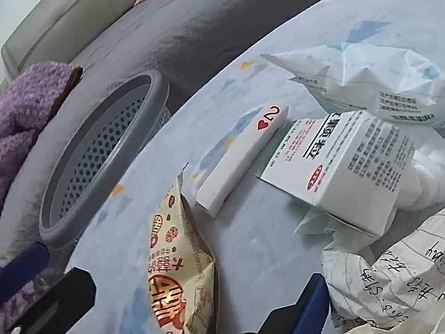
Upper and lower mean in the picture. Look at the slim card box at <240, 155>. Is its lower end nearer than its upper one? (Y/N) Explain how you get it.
Ends: lower <202, 210>; upper <282, 102>
Axis, upper to lower (right, down, forward): (-0.58, 0.77, -0.25)
Result: Y
